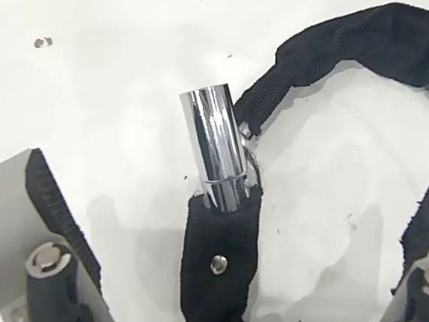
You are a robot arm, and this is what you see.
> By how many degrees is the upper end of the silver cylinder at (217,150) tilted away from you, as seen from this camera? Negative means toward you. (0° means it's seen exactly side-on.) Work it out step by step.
Ends: upper (202,87); lower (232,211)
Axis, lower to upper (right, down, forward): x=-0.23, y=-0.97, z=-0.07
Result: -3
